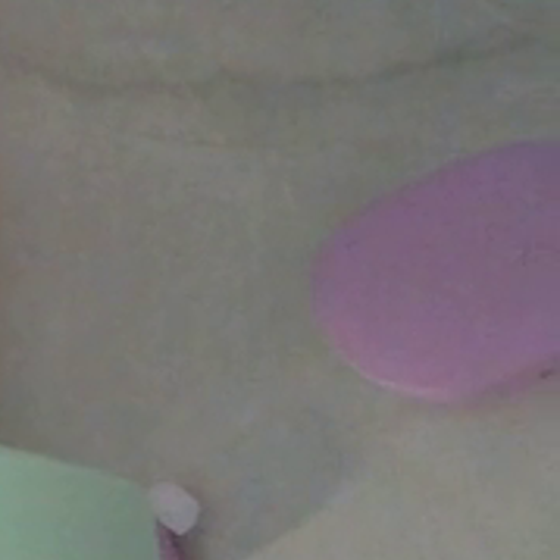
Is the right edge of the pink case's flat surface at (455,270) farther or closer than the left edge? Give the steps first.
Normal (right, down, forward): (-0.34, -0.18, -0.92)
Result: Closer
